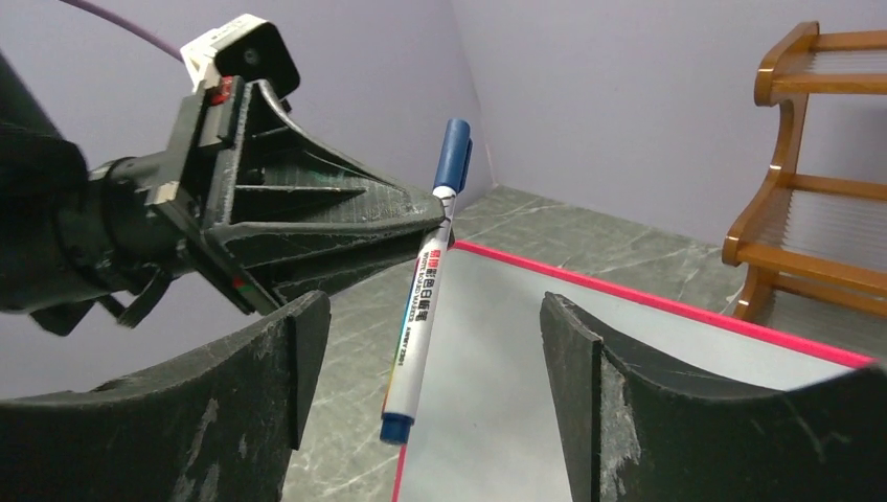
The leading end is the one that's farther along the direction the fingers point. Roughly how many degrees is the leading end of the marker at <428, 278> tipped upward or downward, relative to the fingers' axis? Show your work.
Ends: upper <464, 120>; lower <391, 444>
Axis, lower to upper (right, down, forward): x=0.18, y=-0.83, z=0.53
Fingers: x=0.02, y=-0.77, z=0.64
Result: 7 deg upward
